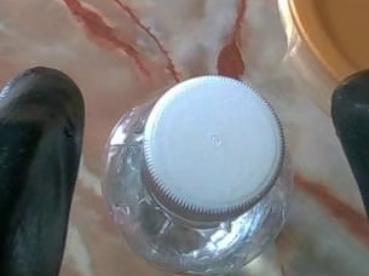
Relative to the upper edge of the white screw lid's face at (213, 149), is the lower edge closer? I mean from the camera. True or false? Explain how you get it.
Normal (right, down, forward): x=-0.02, y=-0.19, z=-0.98
Result: True
